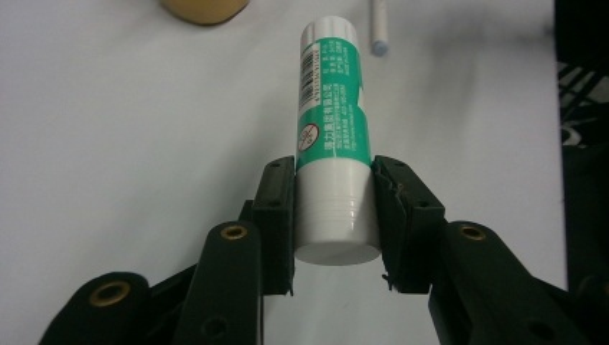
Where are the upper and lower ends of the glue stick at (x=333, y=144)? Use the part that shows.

(x=329, y=16) and (x=336, y=265)

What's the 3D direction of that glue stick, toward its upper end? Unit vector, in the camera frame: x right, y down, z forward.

x=0.02, y=-0.87, z=0.50

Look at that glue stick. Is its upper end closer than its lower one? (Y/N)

N

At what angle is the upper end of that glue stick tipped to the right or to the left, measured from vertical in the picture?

2 deg left

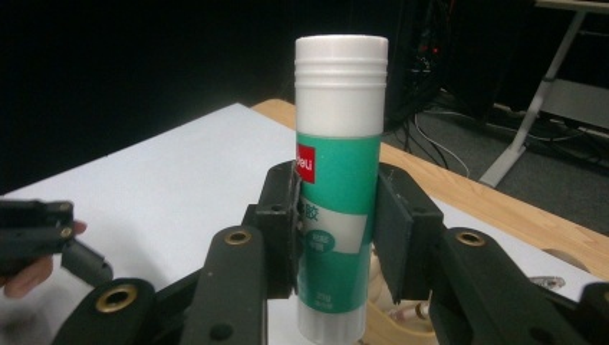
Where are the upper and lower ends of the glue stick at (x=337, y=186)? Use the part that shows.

(x=343, y=35) and (x=329, y=344)

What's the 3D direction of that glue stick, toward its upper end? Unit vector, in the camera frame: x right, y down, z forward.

x=0.02, y=-0.97, z=-0.26

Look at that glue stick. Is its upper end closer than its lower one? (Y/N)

Y

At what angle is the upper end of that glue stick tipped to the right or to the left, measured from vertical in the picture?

3 deg right

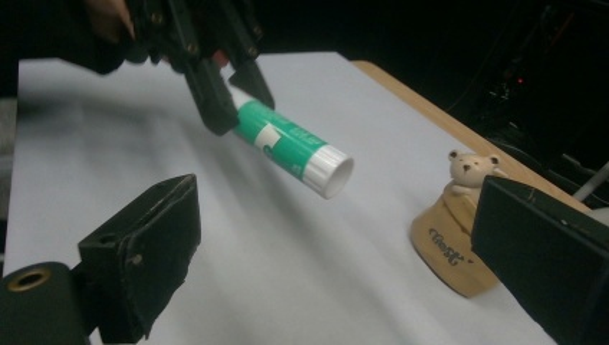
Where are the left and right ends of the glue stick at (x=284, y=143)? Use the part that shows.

(x=223, y=98) and (x=343, y=186)

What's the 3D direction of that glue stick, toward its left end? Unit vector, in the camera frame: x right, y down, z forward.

x=-0.71, y=-0.54, z=0.44

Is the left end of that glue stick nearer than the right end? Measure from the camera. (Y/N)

N

